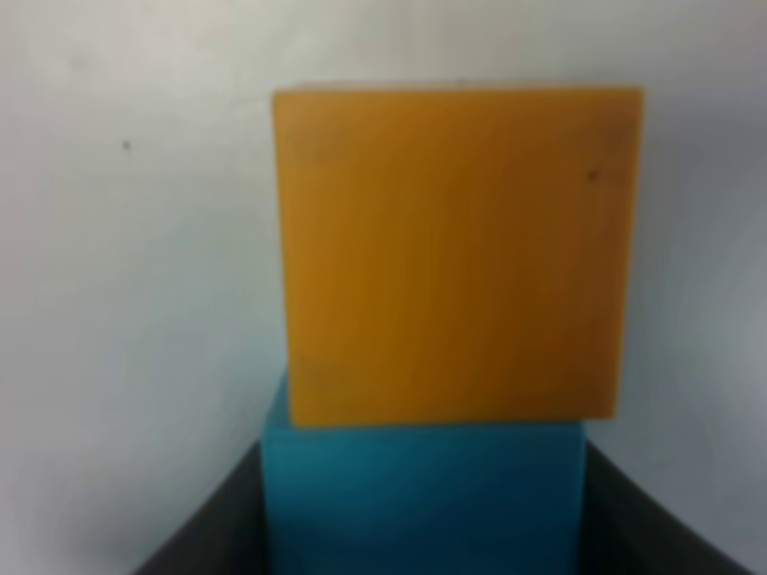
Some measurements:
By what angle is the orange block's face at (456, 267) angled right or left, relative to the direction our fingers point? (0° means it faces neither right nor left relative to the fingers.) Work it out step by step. Normal (right, down, forward): x=0.03, y=0.32, z=-0.95
Fingers: x=-0.01, y=-0.38, z=0.93
Result: 1° right
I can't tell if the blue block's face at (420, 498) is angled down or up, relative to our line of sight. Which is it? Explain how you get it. Normal (right, down, forward): x=0.01, y=0.28, z=-0.96
Result: down
